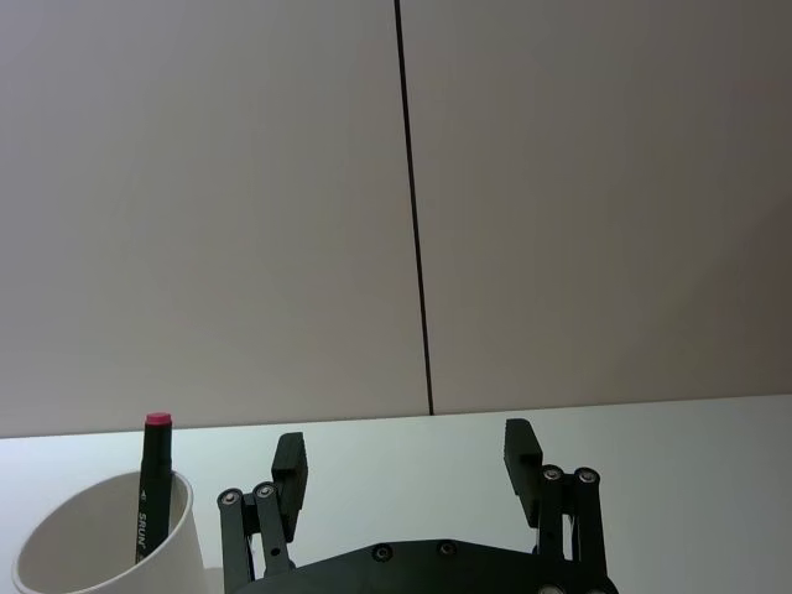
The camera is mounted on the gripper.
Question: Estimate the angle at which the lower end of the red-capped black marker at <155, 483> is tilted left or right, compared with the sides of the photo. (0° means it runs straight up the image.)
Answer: 3 degrees left.

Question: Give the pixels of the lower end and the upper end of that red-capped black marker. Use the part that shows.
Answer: <151, 560> and <158, 412>

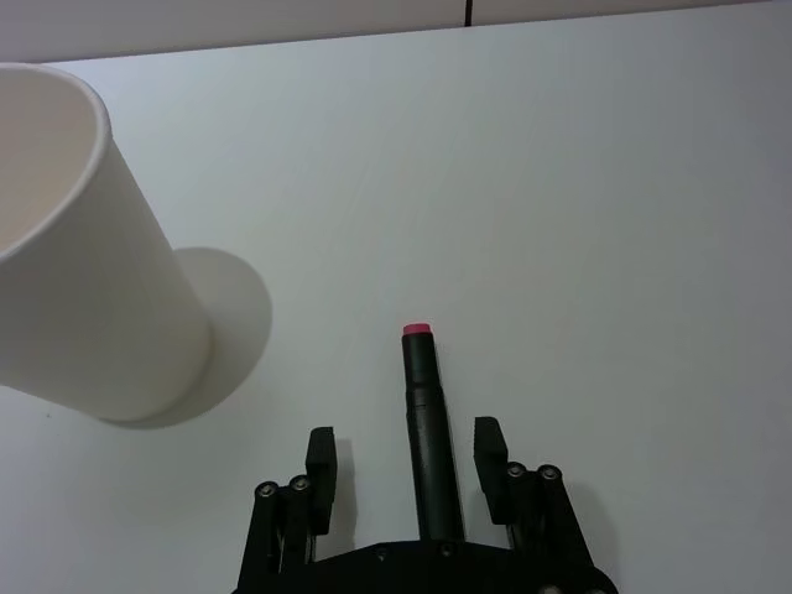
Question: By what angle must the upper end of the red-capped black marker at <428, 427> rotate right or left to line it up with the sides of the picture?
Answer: Turn it 7 degrees right.

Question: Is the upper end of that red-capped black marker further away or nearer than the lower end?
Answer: Further away.

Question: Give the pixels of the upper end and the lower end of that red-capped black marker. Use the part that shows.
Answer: <415, 324> and <442, 542>

